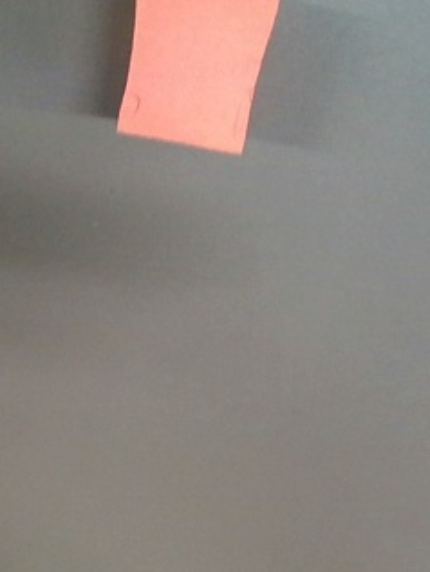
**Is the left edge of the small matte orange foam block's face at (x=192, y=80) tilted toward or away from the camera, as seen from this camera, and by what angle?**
4 degrees away from the camera.

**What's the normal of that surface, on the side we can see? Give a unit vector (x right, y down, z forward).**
[-0.04, 0.35, -0.94]

